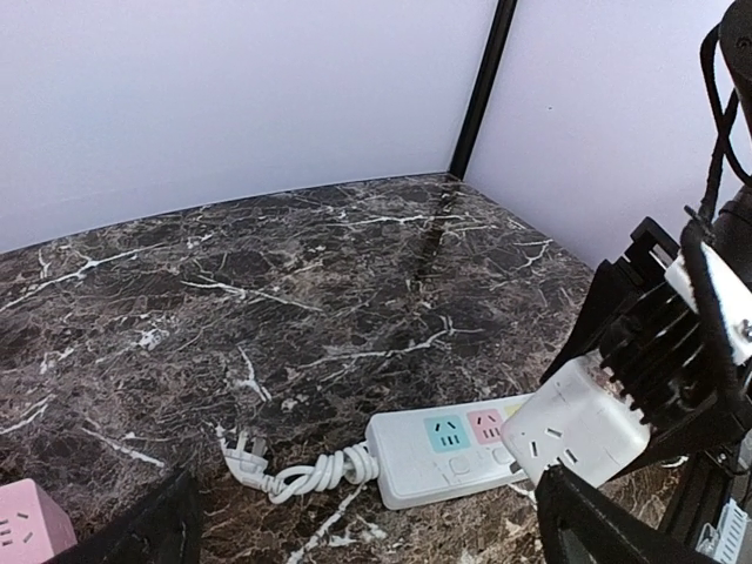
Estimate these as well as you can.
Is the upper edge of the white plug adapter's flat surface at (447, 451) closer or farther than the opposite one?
Farther
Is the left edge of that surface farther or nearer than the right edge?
Nearer
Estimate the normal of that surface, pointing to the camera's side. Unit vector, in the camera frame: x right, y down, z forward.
x=0.21, y=-0.78, z=-0.59
